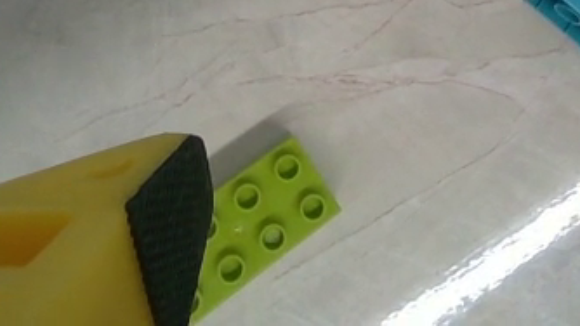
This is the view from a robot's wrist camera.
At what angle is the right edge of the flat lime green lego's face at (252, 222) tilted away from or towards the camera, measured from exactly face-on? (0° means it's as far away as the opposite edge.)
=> 0°
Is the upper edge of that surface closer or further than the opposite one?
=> closer
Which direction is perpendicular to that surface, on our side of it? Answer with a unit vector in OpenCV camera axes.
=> x=0.04, y=0.10, z=-0.99
